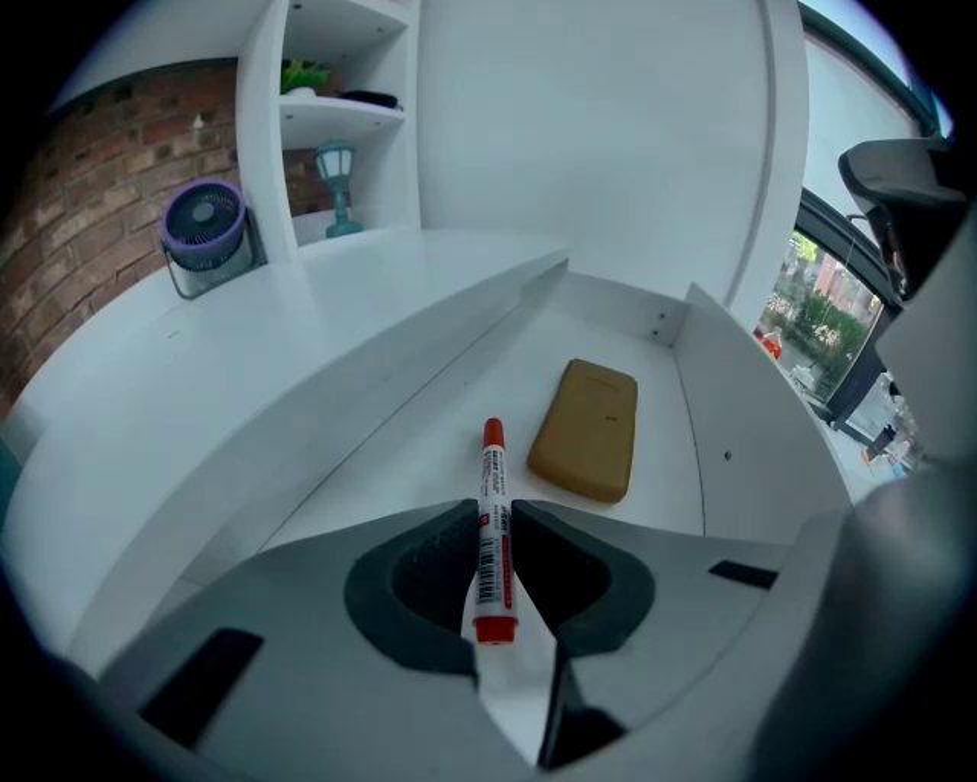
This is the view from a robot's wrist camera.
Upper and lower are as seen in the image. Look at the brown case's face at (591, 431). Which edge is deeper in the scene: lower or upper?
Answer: Upper
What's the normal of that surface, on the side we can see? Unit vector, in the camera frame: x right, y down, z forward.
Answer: (0.02, -0.73, -0.68)
